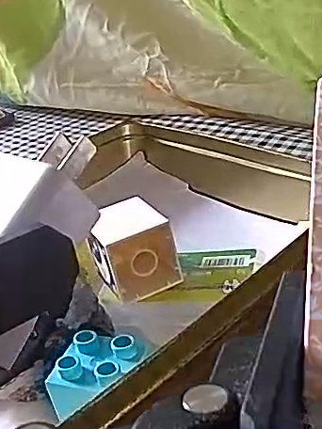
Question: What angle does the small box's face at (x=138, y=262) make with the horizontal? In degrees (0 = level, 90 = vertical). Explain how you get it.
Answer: Normal (right, down, forward): [0.41, 0.28, -0.87]
Up: [-0.13, -0.88, -0.45]
Result: 85 degrees.

